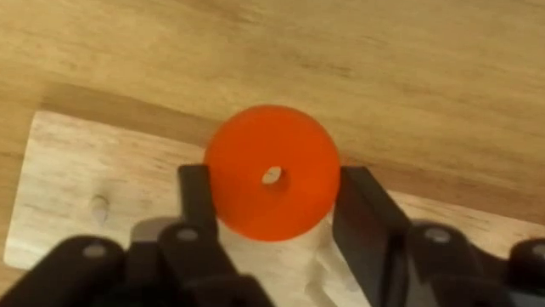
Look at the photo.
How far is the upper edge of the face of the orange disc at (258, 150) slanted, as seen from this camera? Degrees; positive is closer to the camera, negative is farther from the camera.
-1
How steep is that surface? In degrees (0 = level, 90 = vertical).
13°
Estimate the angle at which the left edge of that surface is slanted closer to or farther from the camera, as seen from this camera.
7° closer
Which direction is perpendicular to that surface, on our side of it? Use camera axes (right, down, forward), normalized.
(0.15, 0.00, -0.99)
